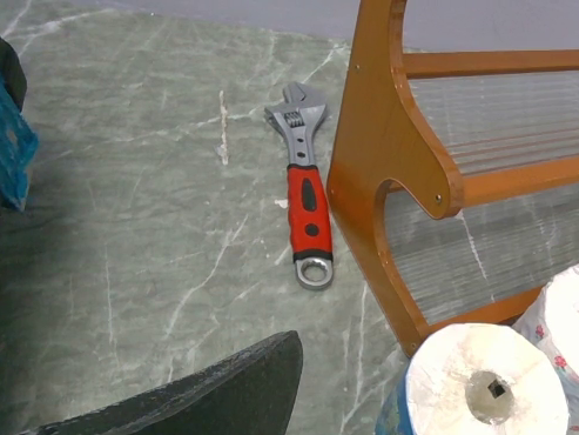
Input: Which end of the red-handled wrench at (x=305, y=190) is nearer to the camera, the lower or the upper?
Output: The lower end
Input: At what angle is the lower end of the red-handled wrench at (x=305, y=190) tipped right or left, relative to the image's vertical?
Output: Right by 8°
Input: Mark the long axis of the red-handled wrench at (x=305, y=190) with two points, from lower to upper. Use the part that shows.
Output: (x=319, y=289) and (x=290, y=82)
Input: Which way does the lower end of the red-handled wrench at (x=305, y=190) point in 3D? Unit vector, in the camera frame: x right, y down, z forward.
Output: x=0.07, y=0.78, z=-0.63
